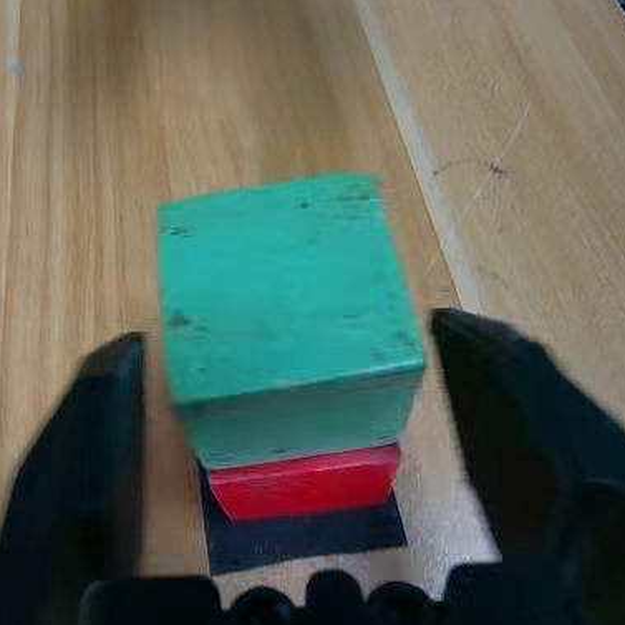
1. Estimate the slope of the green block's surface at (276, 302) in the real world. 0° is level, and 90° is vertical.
2 deg
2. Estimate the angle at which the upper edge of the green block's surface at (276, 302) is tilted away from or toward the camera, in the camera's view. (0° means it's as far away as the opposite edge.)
28 deg away from the camera
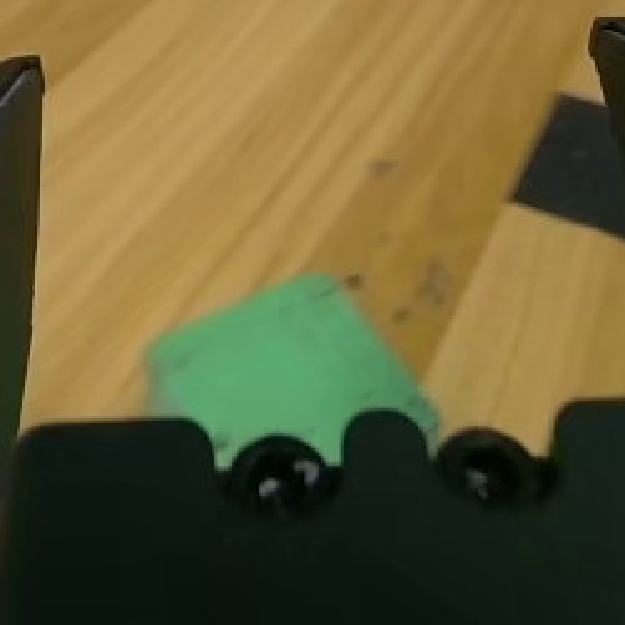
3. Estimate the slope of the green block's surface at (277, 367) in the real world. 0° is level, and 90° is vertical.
1 deg
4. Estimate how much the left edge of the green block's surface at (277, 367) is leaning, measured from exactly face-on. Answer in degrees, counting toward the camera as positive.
5
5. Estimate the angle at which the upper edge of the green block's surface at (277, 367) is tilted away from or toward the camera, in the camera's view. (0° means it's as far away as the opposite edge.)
37 deg away from the camera
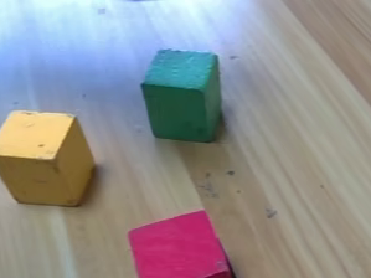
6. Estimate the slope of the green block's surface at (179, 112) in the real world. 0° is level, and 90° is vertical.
89 deg
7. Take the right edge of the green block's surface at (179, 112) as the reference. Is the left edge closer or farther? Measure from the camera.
farther
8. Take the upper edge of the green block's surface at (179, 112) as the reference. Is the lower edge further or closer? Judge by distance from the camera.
further
